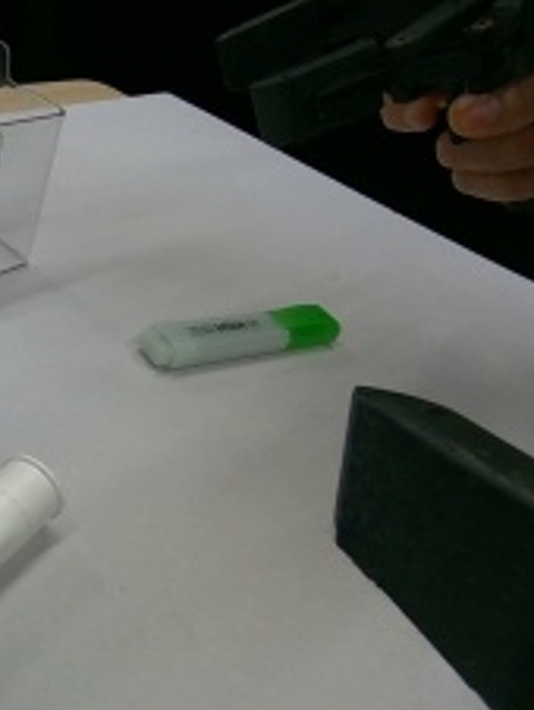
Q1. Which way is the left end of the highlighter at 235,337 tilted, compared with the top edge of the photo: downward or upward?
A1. down

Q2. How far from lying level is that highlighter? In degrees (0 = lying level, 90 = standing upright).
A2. 0°

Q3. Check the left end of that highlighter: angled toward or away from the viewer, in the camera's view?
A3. toward

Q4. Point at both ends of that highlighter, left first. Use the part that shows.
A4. 140,351 and 337,321

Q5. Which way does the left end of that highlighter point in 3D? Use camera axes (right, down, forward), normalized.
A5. x=-0.71, y=0.12, z=-0.69

